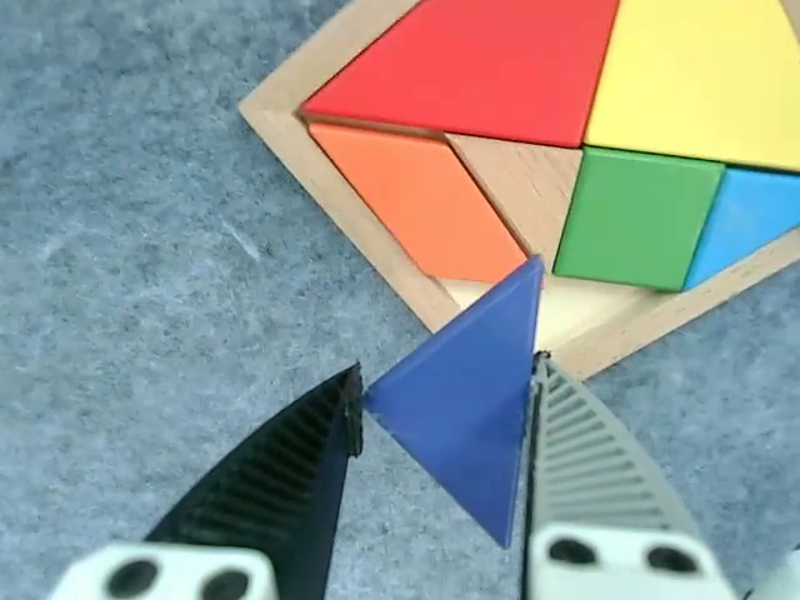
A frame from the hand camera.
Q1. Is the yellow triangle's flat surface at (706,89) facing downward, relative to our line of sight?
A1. Yep.

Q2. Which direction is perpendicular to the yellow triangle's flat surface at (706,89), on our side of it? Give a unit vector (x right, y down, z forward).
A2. (-0.02, 0.44, -0.90)

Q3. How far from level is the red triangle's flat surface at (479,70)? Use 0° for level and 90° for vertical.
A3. 2 degrees.

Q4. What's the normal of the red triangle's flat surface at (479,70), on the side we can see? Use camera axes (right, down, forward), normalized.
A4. (-0.06, 0.43, -0.90)

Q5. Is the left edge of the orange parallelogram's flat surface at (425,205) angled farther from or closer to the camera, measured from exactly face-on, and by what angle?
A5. Farther by 1 degree.

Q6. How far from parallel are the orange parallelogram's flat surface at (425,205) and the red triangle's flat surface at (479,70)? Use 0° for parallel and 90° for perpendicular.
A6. 2 degrees.

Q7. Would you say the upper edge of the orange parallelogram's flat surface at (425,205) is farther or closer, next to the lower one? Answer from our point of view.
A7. Closer.

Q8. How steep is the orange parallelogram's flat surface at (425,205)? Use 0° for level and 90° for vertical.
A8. 2 degrees.

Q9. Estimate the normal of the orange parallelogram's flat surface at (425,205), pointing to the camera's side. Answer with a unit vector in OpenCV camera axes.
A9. (-0.05, 0.47, -0.88)

